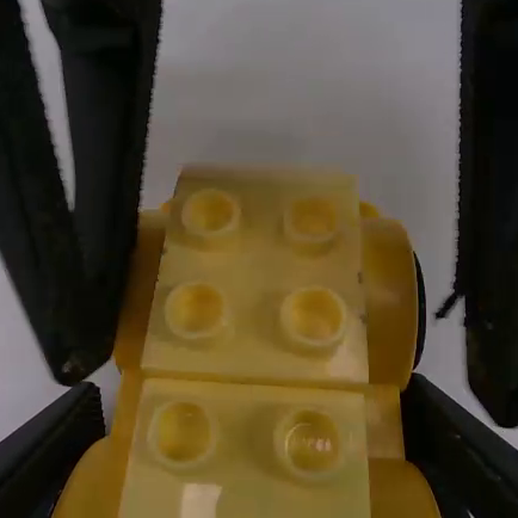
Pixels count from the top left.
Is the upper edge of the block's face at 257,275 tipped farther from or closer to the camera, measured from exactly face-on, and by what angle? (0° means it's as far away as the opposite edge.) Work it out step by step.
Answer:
Normal (right, down, forward): (-0.01, -0.45, -0.89)
Result: 25° farther
